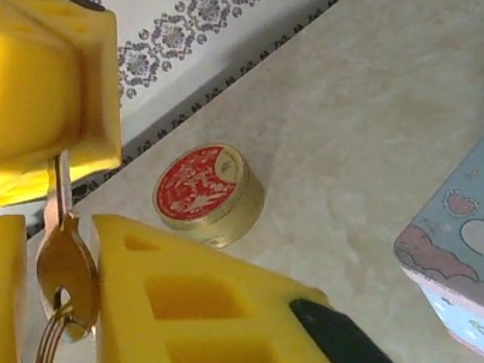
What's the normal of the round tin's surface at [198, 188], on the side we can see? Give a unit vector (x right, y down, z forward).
x=-0.43, y=-0.64, z=-0.64
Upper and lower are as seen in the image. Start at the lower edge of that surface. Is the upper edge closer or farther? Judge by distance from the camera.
Farther.
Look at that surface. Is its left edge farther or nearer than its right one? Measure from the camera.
Farther.
